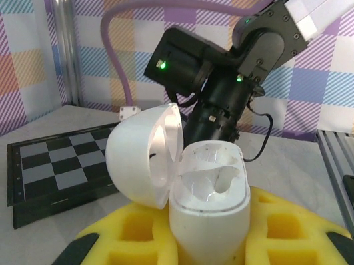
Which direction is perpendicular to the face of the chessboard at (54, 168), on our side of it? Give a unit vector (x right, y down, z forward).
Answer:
x=0.01, y=-0.88, z=-0.47
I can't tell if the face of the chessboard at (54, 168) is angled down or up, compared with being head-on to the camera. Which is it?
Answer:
Up.
